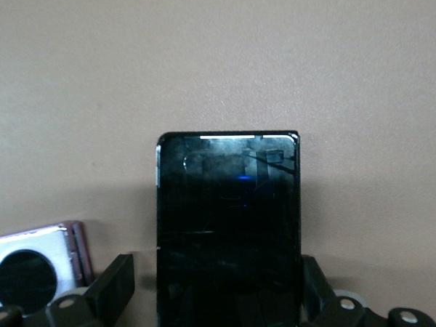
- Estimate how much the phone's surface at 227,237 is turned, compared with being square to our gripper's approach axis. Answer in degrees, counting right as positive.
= -2
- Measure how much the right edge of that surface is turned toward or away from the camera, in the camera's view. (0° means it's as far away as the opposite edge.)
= 3 degrees toward
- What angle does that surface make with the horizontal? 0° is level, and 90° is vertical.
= 1 degree
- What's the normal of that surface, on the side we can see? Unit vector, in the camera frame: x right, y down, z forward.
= [-0.09, 0.01, -1.00]
